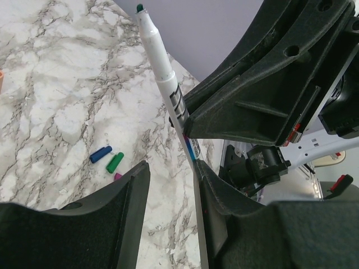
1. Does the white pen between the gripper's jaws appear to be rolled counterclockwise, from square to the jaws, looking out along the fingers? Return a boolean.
true
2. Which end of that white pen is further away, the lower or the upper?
lower
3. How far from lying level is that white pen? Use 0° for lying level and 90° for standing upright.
36 degrees
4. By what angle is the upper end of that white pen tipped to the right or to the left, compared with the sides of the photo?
19 degrees left
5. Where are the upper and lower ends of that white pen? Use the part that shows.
x=139, y=4 and x=196, y=167
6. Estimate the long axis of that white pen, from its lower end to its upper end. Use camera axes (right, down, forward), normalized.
(-0.25, -0.67, -0.70)
